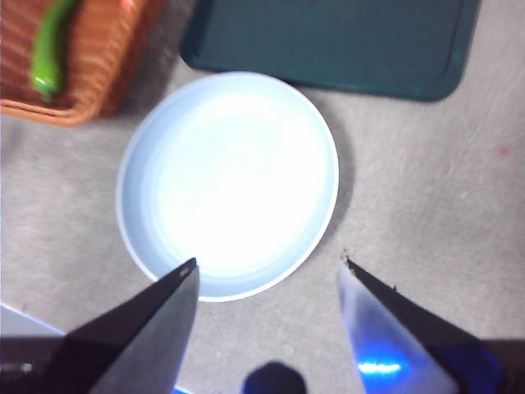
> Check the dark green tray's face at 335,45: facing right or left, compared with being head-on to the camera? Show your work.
Normal (right, down, forward): (-0.29, -0.24, -0.92)
Result: left
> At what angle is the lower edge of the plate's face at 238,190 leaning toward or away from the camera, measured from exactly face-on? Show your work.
Normal (right, down, forward): (-0.29, -0.22, -0.93)
Result: 15° toward the camera
